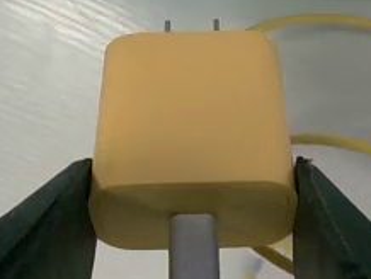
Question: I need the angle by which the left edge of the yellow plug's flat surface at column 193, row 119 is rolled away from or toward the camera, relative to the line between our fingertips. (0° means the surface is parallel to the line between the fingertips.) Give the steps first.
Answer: Normal (right, down, forward): (-0.05, -0.58, -0.81)
Line between the fingertips: (1.00, 0.00, -0.06)
Result: 0 degrees.

